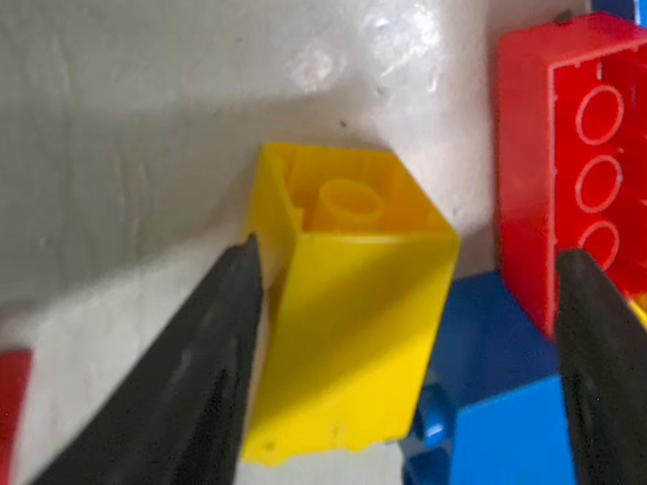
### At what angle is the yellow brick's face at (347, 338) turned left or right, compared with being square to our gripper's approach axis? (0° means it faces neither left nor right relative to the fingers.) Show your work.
Normal (right, down, forward): [0.24, 0.57, -0.79]
Fingers: [0.10, -0.78, 0.62]
Result: right by 21°

